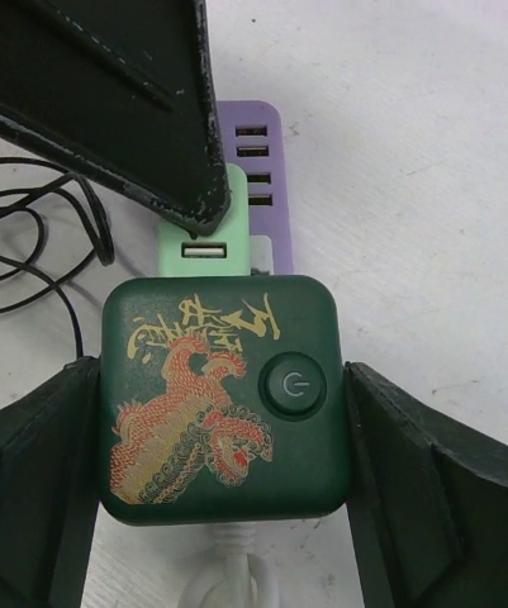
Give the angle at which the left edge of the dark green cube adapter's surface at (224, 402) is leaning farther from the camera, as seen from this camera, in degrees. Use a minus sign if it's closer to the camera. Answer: -1
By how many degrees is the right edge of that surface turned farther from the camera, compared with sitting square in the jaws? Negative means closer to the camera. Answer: 2
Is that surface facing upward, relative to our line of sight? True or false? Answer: True
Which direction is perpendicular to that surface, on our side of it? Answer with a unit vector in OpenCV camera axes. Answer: x=0.07, y=-0.33, z=-0.94
